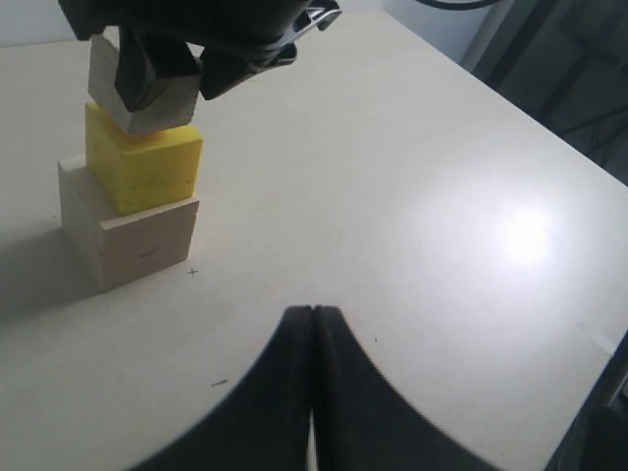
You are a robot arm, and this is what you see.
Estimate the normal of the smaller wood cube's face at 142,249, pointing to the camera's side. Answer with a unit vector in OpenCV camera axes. [0.63, 0.69, -0.37]
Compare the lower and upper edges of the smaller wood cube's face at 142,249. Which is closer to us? upper
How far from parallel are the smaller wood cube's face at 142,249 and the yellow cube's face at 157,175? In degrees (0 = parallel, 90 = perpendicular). 3 deg
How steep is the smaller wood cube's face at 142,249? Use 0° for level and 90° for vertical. 90 deg
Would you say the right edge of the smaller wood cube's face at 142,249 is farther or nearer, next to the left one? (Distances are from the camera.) farther
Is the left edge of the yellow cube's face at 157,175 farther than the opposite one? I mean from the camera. no
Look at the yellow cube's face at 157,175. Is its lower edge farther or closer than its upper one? farther
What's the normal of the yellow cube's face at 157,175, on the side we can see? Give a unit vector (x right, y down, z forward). [0.59, 0.69, -0.41]
